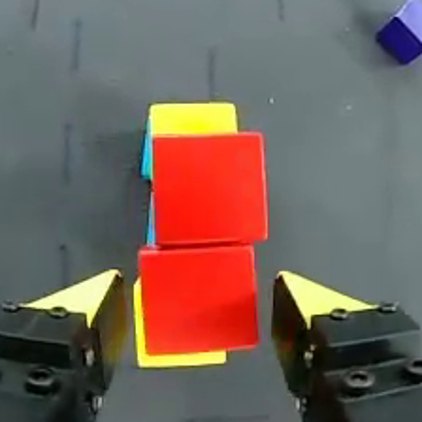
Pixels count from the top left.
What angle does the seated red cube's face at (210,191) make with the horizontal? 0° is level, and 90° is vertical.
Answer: 1°.
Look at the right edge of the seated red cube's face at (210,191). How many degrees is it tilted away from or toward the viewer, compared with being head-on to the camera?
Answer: 6° away from the viewer.
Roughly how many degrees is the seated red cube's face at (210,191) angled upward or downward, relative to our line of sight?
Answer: 2° upward.
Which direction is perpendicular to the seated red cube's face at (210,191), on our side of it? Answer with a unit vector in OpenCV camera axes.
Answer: x=0.11, y=0.01, z=-0.99
